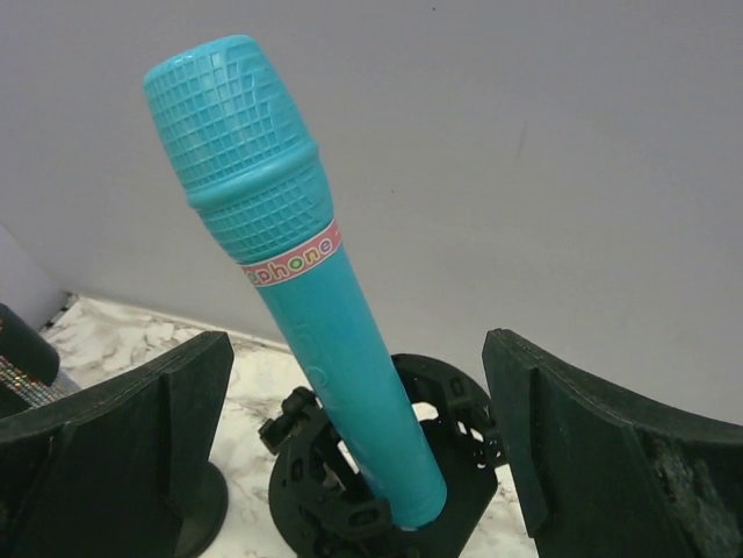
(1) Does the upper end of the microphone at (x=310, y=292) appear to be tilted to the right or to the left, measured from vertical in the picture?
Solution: Left.
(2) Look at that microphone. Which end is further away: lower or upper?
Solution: Lower.
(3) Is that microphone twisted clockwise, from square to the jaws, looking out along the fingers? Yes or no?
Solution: No.
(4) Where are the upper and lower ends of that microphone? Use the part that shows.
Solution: (x=194, y=48) and (x=424, y=525)
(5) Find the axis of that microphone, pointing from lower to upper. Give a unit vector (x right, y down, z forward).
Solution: (-0.34, -0.84, -0.43)
